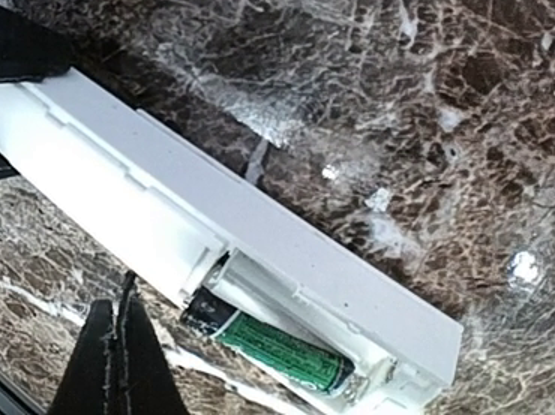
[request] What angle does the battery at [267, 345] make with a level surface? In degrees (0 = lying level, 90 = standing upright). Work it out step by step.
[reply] Ends: left [188, 304]; right [347, 382]
Axis, right to left (right, down, forward): [-0.90, -0.42, 0.09]
Up: [-0.34, 0.40, -0.85]
Result: 4°
